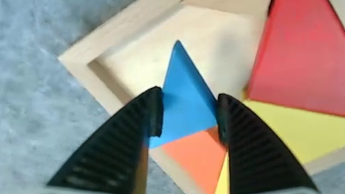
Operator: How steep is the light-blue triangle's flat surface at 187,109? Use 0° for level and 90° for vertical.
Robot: 14 degrees
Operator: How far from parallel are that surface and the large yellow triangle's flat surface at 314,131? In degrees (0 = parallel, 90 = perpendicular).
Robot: 15 degrees
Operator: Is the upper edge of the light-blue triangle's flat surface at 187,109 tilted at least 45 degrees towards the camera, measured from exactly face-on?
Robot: No
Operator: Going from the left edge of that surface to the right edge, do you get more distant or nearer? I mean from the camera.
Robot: Nearer
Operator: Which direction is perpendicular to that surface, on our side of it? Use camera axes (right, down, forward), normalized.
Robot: (-0.31, 0.45, -0.83)
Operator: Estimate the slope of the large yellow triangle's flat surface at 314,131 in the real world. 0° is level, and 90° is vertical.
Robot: 1 degree
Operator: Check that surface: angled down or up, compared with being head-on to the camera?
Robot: Down
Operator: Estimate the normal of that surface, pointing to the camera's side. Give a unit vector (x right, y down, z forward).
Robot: (-0.10, 0.59, -0.80)
